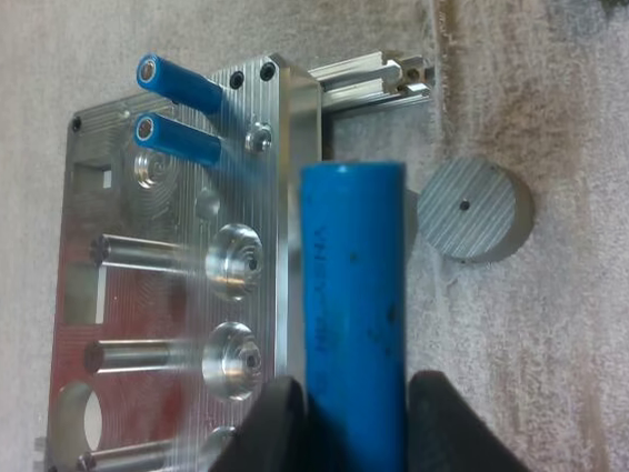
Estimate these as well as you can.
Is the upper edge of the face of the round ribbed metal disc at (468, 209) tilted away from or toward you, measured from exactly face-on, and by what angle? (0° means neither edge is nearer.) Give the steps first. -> Normal (right, down, forward): (-0.57, -0.11, -0.81)
Result: Away from me by 9°
